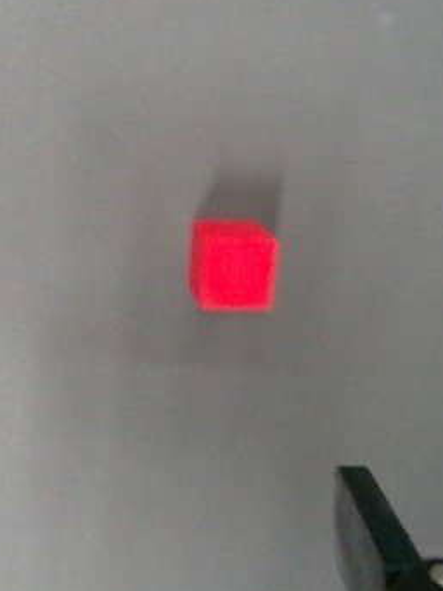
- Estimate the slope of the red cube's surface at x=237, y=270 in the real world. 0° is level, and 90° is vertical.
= 3 degrees
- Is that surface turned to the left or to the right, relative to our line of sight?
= to the right
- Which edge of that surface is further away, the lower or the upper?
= the lower edge
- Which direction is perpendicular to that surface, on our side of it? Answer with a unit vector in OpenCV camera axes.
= x=0.18, y=0.34, z=-0.92
